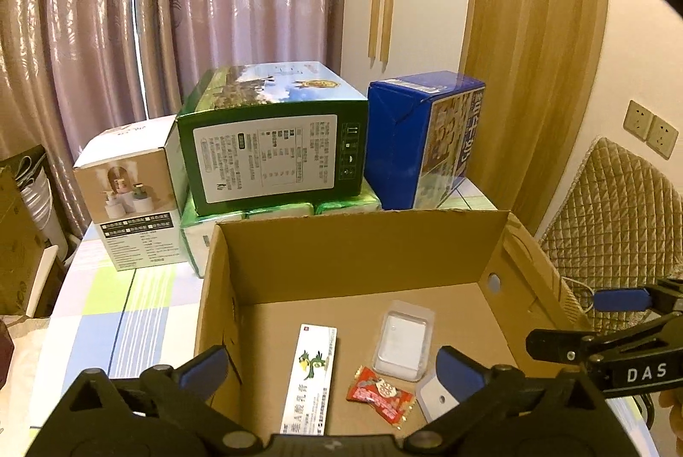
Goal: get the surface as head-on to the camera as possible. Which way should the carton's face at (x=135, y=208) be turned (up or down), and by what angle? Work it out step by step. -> Normal (right, down, forward): x=0.25, y=0.61, z=-0.75
Result: turn it 35° up
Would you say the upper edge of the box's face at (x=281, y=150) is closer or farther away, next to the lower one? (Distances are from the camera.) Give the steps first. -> Normal (right, down, forward): x=0.25, y=0.60, z=-0.76
Result: closer
